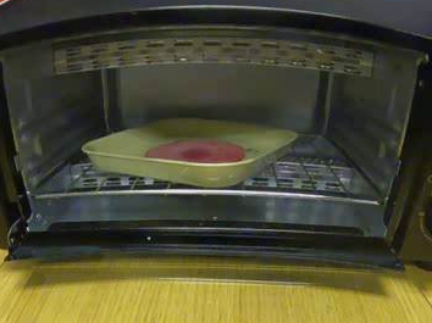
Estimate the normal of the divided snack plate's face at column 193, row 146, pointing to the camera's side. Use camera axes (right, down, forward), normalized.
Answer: x=0.04, y=-0.93, z=-0.37
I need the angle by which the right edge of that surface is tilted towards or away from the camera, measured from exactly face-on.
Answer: away from the camera by 1°
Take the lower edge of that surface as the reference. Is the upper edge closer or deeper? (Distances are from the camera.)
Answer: deeper
